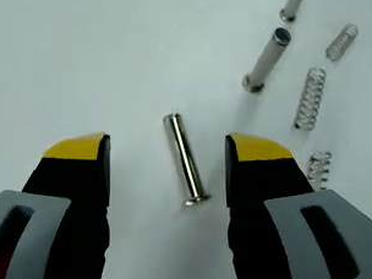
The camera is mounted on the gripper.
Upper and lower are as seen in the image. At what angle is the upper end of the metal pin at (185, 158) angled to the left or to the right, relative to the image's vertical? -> 17° left
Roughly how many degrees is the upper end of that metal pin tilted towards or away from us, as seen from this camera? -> 10° away
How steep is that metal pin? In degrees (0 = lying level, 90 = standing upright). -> 1°
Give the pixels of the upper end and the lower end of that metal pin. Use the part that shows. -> (171, 114) and (199, 202)
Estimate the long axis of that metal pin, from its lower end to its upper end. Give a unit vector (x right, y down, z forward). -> (-0.29, -0.93, 0.24)
